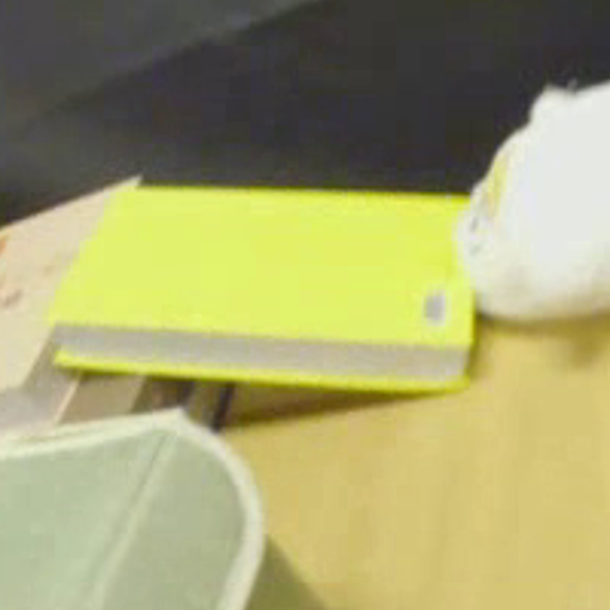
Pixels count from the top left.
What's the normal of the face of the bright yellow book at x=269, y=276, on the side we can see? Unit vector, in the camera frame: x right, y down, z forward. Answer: x=-0.04, y=-0.75, z=-0.66
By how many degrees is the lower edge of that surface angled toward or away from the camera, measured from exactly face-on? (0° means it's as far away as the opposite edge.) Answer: 51° toward the camera
